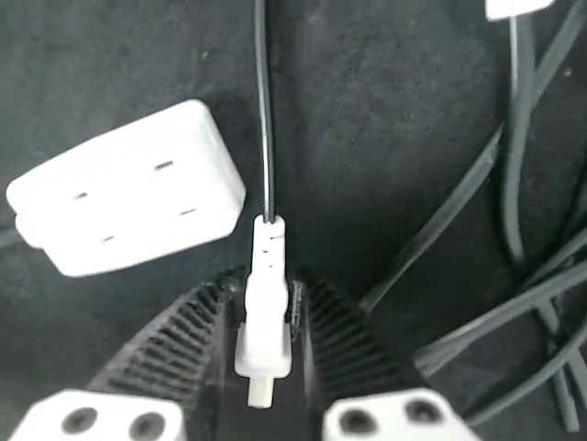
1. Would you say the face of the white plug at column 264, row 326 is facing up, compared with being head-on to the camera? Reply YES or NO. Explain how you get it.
Normal (right, down, forward): [0.01, 0.12, -0.99]
Result: NO
